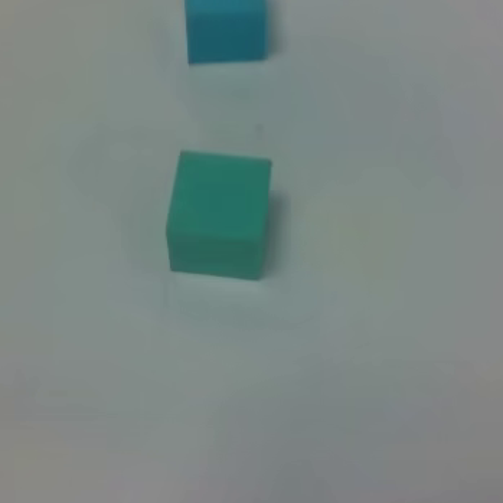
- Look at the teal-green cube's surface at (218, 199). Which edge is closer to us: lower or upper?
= the lower edge
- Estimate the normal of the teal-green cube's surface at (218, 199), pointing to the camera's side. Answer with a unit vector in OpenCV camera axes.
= [0.02, -0.46, -0.89]
